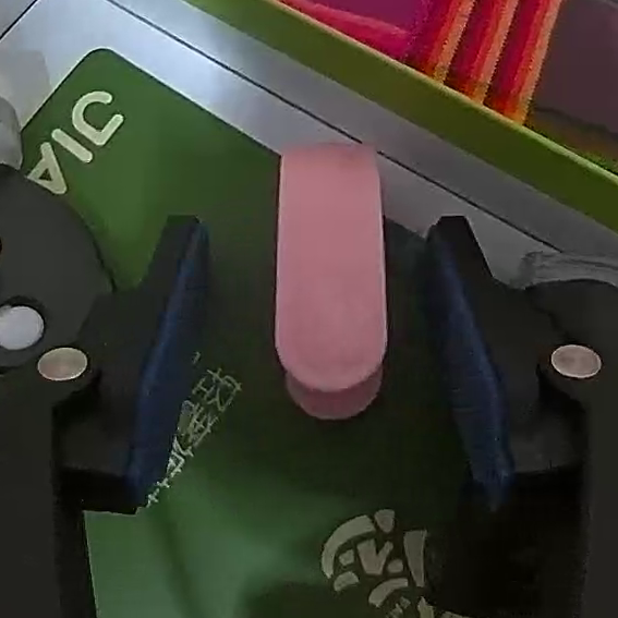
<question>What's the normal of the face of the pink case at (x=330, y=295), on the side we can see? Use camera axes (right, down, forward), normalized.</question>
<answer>x=-0.07, y=-0.25, z=-0.97</answer>
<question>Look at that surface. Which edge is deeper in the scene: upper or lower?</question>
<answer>upper</answer>
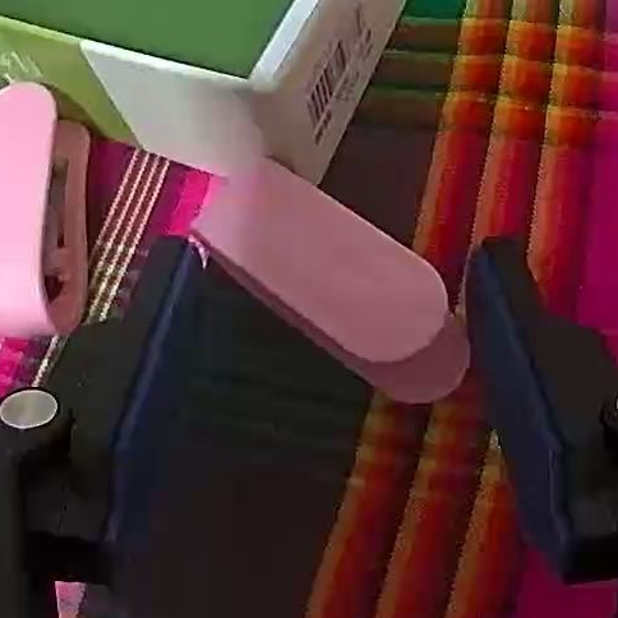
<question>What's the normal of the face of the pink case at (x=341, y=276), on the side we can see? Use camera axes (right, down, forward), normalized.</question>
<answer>x=-0.19, y=-0.33, z=-0.93</answer>
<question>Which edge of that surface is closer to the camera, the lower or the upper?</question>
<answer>lower</answer>
